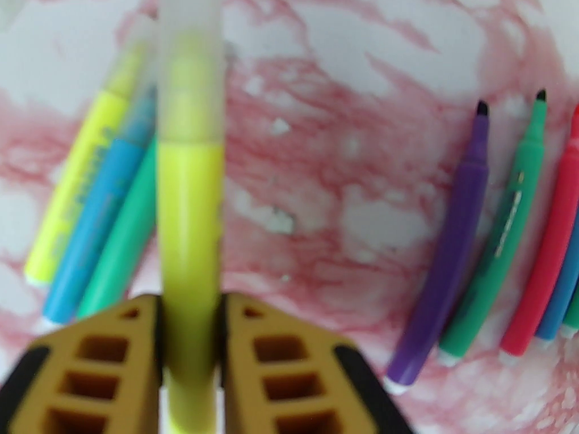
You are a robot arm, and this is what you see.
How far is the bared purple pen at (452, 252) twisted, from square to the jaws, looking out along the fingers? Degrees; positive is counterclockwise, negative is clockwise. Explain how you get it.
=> Ends: upper (483, 100); lower (390, 393)
Axis, lower to upper (right, down, forward): x=0.27, y=-0.96, z=-0.10
Fingers: x=-0.21, y=-0.65, z=0.73
Result: -18
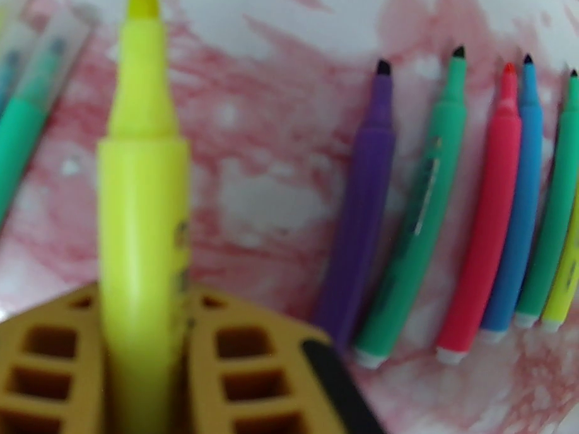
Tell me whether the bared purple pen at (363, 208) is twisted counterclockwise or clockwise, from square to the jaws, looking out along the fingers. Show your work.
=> Ends: upper (384, 59); lower (321, 349)
Axis, lower to upper (right, down, forward): x=0.22, y=-0.98, z=-0.01
Fingers: x=-0.27, y=-0.69, z=0.68
Result: Clockwise
